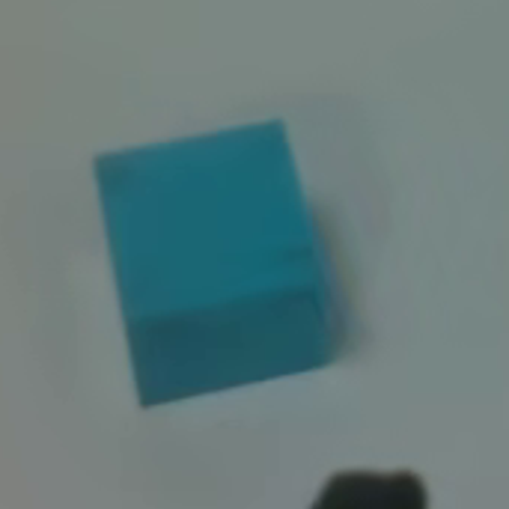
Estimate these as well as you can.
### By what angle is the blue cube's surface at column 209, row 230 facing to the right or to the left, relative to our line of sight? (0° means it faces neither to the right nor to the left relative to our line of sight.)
3 degrees left.

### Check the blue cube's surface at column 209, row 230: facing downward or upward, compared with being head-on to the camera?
Up.

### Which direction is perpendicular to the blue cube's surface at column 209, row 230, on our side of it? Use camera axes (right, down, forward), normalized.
[-0.02, -0.50, -0.87]

